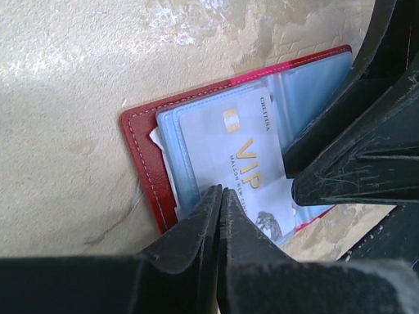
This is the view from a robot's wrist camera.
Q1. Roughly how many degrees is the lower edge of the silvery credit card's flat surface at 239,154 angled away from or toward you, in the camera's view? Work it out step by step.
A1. Normal (right, down, forward): [0.50, 0.08, -0.86]
Result: 5 deg away

